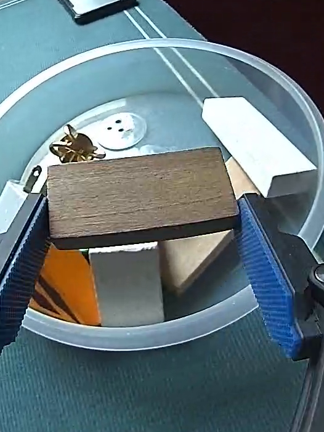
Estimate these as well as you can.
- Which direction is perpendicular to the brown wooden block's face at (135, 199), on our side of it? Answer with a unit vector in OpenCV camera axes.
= (0.01, -0.43, -0.90)
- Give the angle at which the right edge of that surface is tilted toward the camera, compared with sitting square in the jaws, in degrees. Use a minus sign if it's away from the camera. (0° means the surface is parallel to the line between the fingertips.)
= 1
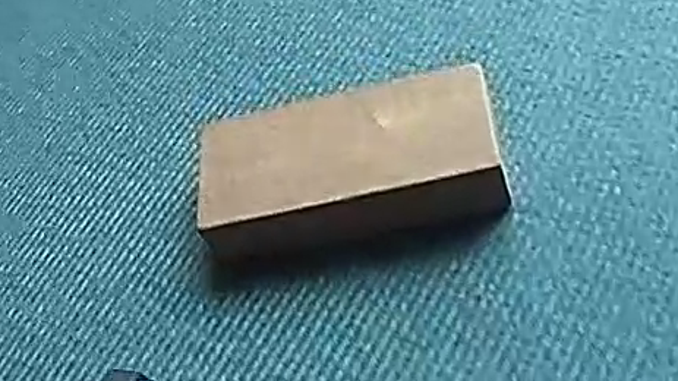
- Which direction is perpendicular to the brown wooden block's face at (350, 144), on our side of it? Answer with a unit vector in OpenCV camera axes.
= (-0.29, -0.57, -0.77)
